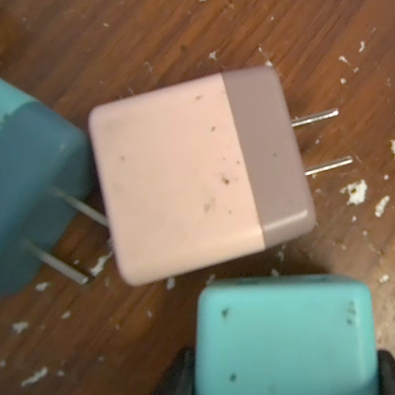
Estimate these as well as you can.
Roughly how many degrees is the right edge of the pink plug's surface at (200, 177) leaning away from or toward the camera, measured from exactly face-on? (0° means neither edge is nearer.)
toward the camera by 5 degrees
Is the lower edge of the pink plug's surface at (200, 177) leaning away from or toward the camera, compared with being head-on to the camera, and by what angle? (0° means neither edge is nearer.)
toward the camera by 6 degrees
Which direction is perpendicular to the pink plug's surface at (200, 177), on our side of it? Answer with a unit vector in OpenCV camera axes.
x=-0.09, y=-0.05, z=-0.99
